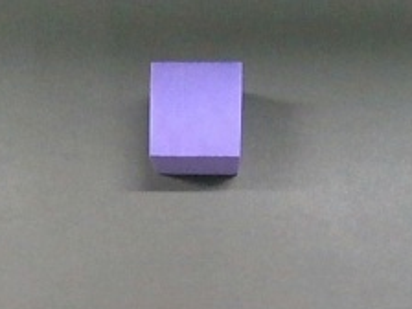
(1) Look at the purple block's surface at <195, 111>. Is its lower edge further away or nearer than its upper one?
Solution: Nearer
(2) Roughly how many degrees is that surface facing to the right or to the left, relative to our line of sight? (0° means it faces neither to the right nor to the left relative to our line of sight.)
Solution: 4° to the left
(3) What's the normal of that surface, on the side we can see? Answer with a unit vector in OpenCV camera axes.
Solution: [-0.06, -0.22, -0.97]
